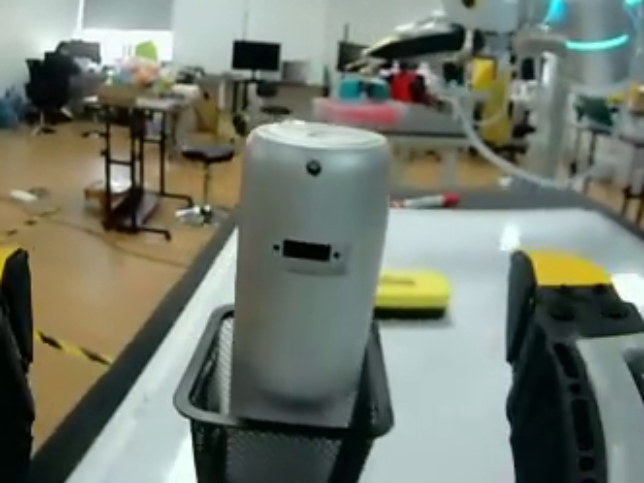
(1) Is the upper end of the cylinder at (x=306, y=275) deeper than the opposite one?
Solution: nope
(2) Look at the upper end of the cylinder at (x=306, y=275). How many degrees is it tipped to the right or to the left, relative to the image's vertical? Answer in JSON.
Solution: {"direction": "right", "degrees": 6}
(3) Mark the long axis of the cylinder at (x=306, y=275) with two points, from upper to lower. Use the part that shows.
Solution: (x=318, y=123) and (x=289, y=423)
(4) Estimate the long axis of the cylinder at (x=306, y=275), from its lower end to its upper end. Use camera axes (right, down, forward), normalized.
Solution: [0.08, -0.92, -0.37]
